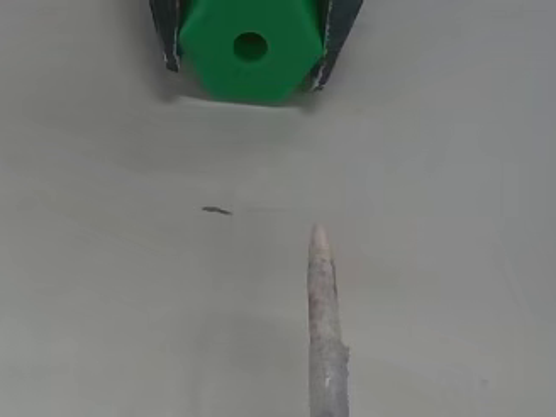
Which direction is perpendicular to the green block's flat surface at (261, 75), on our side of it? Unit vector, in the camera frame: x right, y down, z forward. x=-0.02, y=0.77, z=-0.64
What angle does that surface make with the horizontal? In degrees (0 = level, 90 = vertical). 89°
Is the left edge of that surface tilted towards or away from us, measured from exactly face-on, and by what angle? 2° away
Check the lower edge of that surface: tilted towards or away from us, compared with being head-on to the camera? away
